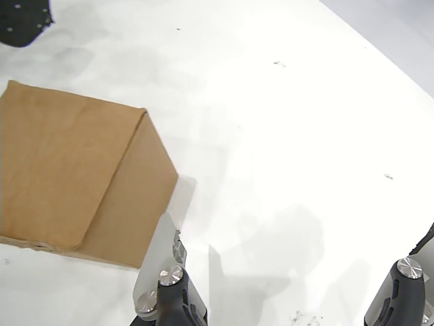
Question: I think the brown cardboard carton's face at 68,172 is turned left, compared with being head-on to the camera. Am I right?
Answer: Yes.

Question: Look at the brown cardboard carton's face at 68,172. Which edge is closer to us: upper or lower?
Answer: The lower edge.

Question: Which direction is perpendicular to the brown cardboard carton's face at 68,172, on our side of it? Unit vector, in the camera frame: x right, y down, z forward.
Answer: x=-0.08, y=-0.45, z=-0.89

